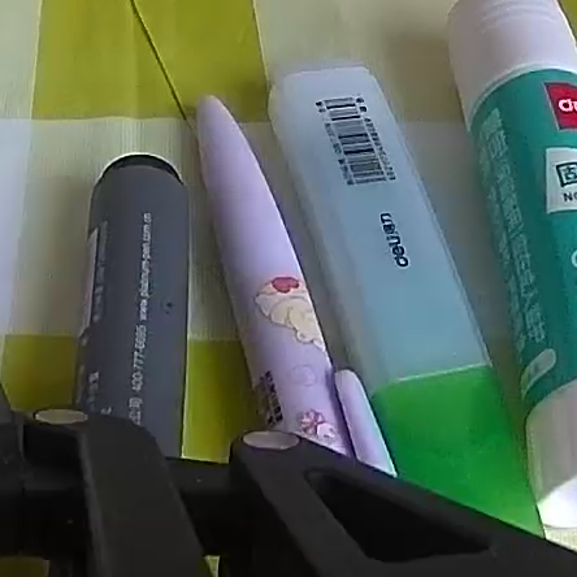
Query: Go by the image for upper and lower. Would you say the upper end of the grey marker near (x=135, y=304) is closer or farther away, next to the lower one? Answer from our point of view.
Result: Farther away
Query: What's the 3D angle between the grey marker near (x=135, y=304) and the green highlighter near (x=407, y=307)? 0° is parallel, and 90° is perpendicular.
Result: 14 degrees
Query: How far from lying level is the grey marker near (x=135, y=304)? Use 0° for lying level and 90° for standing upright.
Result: 8 degrees
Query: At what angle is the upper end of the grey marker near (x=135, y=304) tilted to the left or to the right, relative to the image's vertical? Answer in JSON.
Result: {"direction": "right", "degrees": 2}
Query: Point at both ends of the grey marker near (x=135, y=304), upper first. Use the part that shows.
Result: (x=138, y=153) and (x=127, y=454)
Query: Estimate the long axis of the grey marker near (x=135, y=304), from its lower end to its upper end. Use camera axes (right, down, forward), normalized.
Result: [-0.09, -0.75, 0.65]
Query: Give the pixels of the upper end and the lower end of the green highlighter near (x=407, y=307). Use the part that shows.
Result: (x=302, y=66) and (x=492, y=553)
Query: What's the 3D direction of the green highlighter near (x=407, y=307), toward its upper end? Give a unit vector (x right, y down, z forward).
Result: [-0.29, -0.81, 0.52]
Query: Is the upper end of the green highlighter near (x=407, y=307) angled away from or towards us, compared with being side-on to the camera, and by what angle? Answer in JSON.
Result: {"direction": "away", "degrees": 29}
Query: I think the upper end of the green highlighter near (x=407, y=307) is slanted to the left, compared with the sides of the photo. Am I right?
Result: Yes
